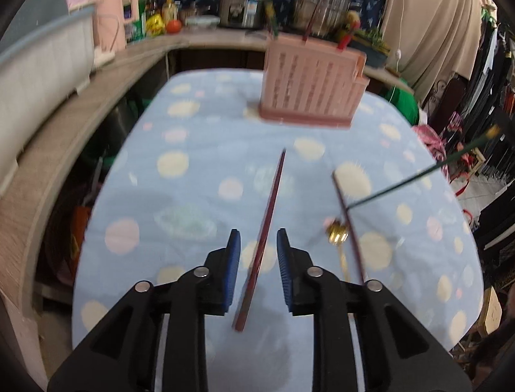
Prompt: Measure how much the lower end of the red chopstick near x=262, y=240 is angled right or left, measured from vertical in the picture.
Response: 14 degrees left

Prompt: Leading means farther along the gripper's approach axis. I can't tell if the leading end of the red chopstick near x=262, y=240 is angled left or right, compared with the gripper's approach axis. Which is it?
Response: right

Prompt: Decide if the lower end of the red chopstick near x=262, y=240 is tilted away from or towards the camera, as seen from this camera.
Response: towards

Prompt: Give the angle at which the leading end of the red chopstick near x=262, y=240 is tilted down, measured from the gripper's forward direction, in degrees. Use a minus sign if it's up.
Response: -36

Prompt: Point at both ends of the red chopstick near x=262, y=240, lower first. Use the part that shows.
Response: x=237, y=331 and x=284, y=148

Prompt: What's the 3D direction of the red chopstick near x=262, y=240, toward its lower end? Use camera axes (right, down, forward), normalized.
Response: [-0.23, 0.80, -0.56]

